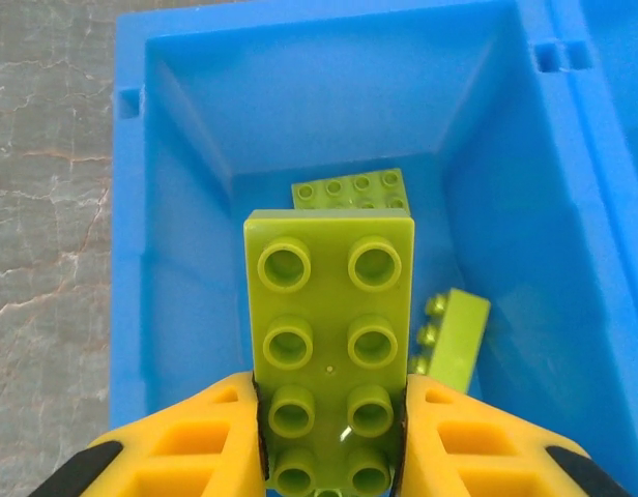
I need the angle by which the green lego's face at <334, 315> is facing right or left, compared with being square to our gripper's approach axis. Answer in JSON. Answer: {"direction": "right", "degrees": 1}
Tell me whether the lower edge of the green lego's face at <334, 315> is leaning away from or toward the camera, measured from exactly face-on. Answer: away
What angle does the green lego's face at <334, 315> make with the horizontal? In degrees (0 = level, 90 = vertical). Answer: 27°
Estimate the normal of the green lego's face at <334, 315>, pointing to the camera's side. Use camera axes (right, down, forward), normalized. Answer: (-0.03, 0.22, -0.97)
